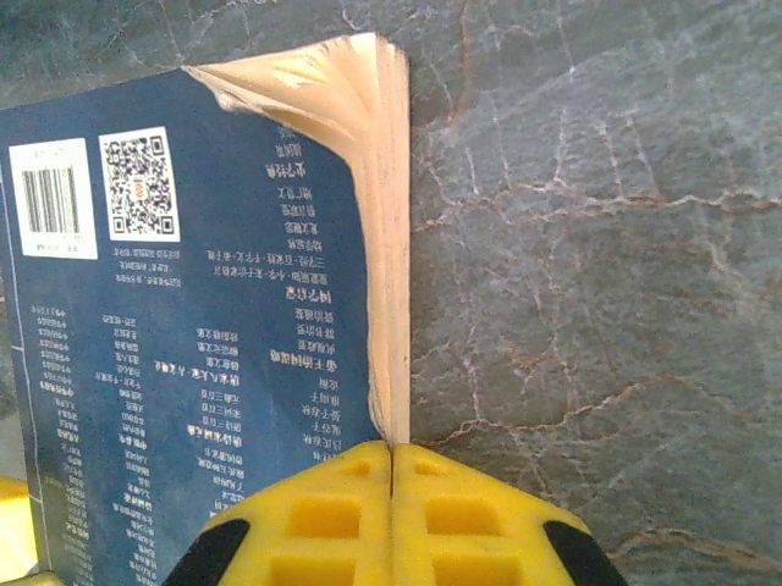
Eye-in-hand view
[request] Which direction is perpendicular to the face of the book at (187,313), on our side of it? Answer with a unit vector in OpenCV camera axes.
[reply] (-0.43, 0.13, -0.89)
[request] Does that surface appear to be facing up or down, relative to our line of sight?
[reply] Down.
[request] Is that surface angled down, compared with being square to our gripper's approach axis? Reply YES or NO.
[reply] NO
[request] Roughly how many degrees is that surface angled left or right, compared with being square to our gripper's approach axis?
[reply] 26 degrees left.
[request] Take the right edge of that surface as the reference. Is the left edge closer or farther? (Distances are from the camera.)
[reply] Farther.
